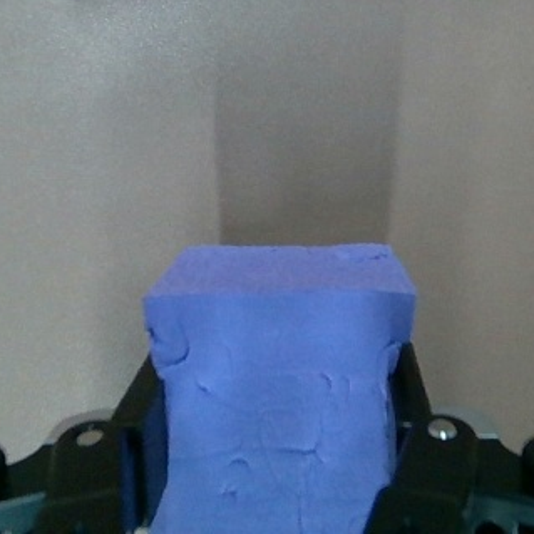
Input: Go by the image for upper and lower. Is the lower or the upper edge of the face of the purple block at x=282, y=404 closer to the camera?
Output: upper
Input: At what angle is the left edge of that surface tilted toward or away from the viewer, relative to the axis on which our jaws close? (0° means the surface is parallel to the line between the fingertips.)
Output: 3° toward
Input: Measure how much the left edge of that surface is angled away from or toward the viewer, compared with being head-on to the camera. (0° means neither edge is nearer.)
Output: 1° away
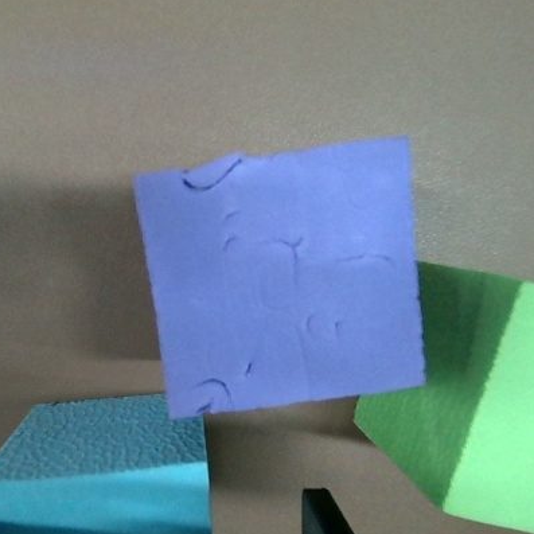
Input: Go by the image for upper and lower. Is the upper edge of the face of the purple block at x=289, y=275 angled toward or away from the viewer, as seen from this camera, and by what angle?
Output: 6° toward
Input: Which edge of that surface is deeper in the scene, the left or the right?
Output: right
